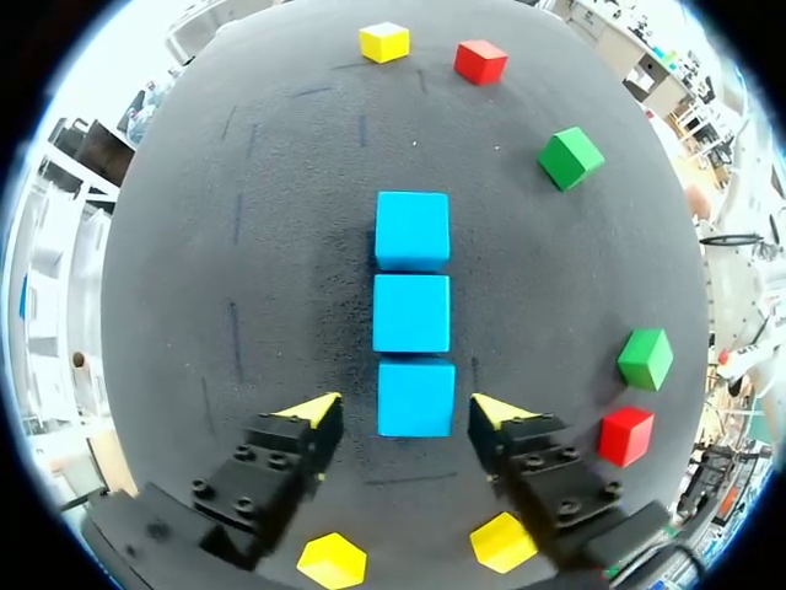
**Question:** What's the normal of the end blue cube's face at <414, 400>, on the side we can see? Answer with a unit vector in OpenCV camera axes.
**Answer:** (-0.03, -0.13, -0.99)

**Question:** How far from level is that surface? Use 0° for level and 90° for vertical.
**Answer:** 1°.

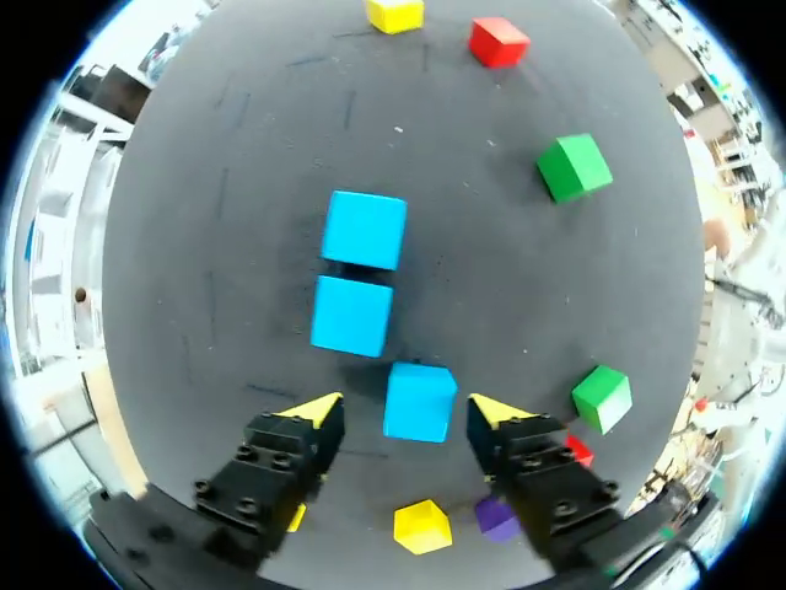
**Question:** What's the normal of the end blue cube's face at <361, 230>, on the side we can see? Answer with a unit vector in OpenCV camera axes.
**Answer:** (-0.03, 0.08, -1.00)

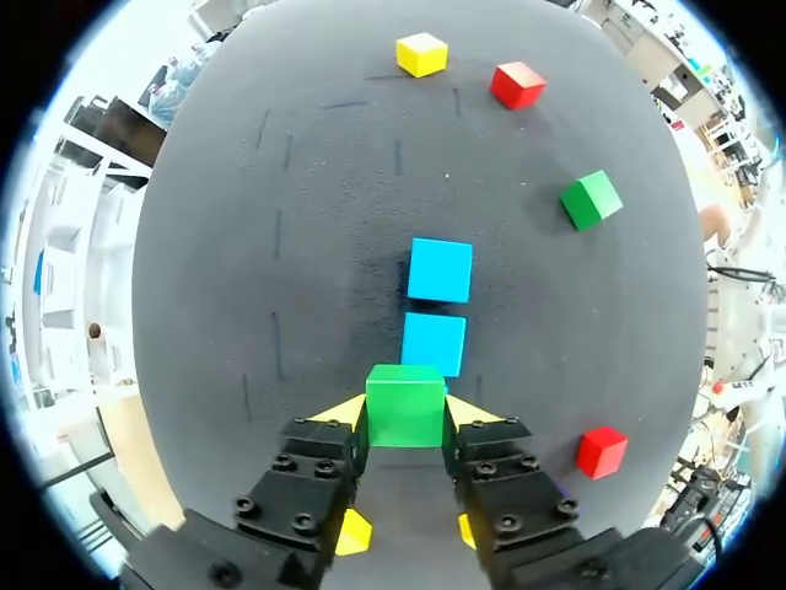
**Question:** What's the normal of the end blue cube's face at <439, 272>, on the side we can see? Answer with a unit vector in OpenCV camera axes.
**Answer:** (-0.07, -0.02, -1.00)

